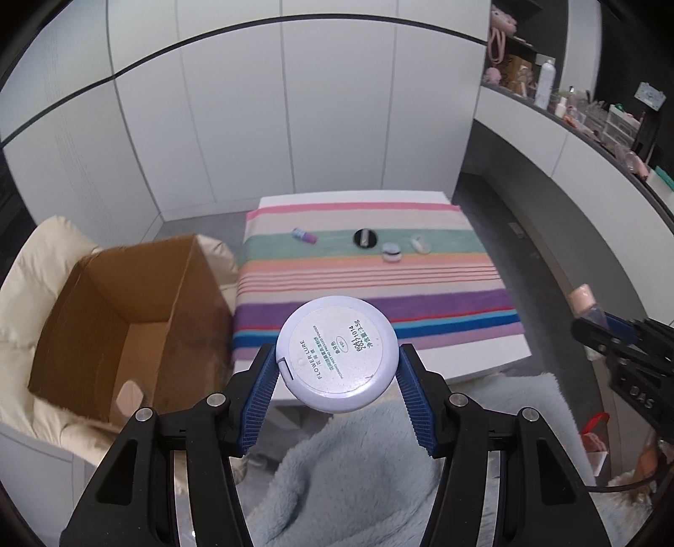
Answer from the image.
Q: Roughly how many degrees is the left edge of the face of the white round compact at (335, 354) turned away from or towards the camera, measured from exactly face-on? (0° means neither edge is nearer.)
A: 3 degrees away
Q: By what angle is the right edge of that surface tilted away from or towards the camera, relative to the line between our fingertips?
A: 3 degrees towards
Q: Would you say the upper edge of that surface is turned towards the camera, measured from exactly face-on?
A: no
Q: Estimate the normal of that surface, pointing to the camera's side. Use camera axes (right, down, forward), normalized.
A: x=-0.04, y=-0.54, z=-0.84
